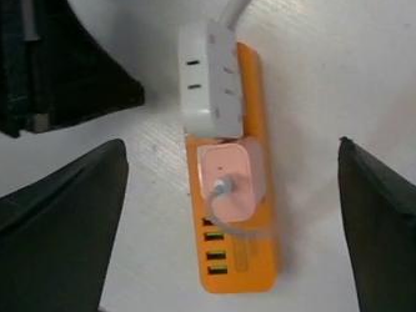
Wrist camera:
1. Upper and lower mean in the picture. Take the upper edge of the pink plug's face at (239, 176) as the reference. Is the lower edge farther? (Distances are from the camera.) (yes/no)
yes
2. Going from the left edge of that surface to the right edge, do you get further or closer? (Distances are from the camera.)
closer
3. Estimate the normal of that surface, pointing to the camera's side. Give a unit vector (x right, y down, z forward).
[-0.24, 0.10, -0.97]
